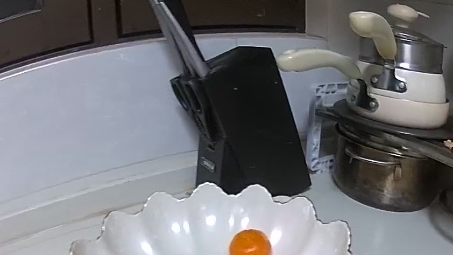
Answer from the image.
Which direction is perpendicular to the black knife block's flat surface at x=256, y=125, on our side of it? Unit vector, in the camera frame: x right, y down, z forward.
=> [0.44, 0.21, -0.87]
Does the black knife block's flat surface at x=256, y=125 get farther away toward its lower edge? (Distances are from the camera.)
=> yes
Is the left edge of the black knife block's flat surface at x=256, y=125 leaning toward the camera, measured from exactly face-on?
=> yes
